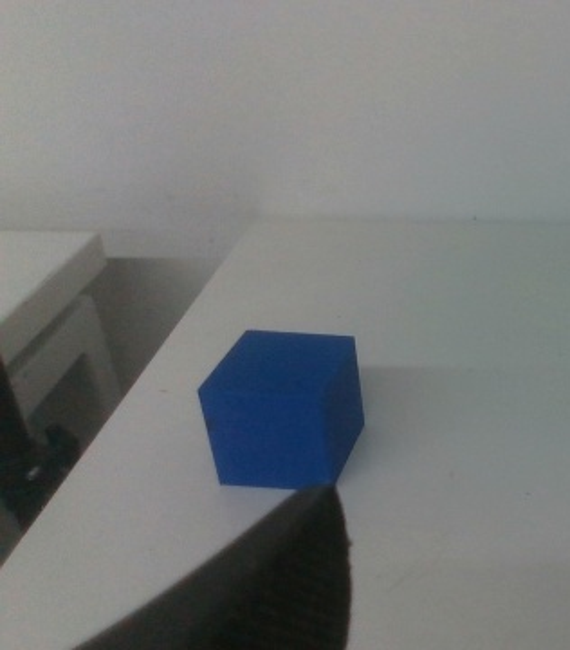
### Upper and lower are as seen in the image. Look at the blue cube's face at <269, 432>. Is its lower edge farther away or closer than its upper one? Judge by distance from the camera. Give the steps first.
Normal (right, down, forward): x=-0.35, y=0.50, z=-0.79
Result: Farther away.

